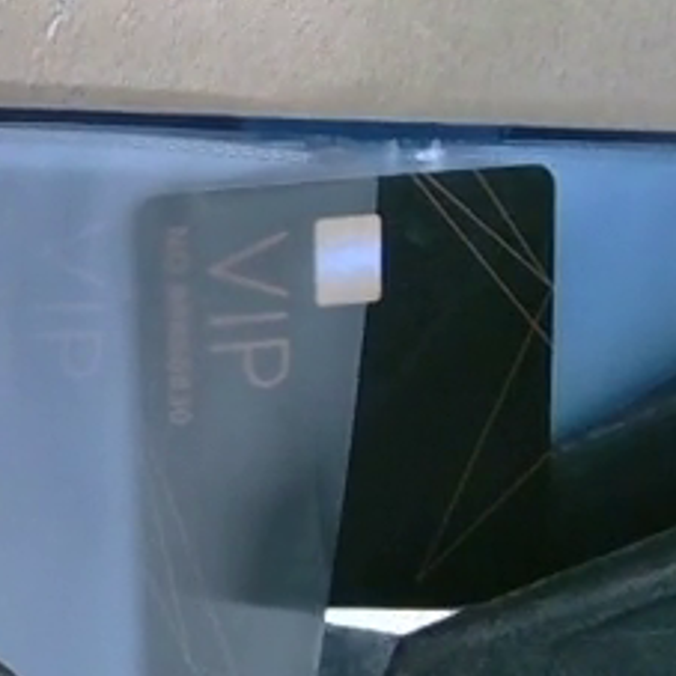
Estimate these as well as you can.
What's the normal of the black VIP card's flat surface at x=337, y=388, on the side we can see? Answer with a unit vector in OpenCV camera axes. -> [0.50, 0.14, -0.85]
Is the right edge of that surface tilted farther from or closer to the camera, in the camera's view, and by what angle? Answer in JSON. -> {"direction": "farther", "degrees": 31}
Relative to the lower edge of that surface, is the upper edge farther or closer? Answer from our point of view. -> closer
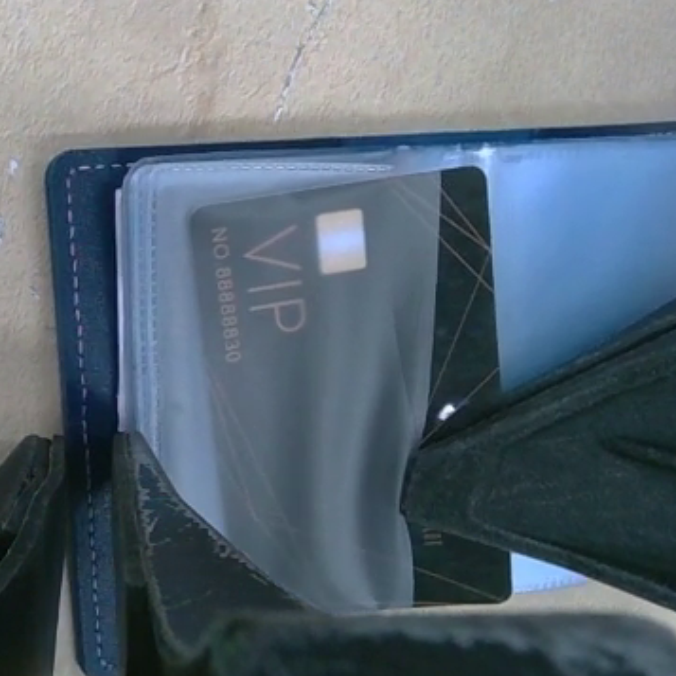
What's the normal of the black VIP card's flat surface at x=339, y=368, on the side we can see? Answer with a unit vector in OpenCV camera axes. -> [0.48, 0.13, -0.87]
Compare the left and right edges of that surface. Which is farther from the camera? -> the right edge
